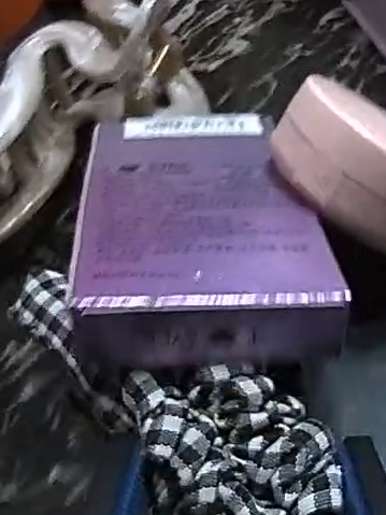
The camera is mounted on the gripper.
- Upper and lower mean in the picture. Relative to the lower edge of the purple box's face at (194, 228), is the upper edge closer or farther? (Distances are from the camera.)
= Farther.
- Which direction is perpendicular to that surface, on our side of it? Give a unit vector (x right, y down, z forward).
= [-0.06, -0.78, -0.62]
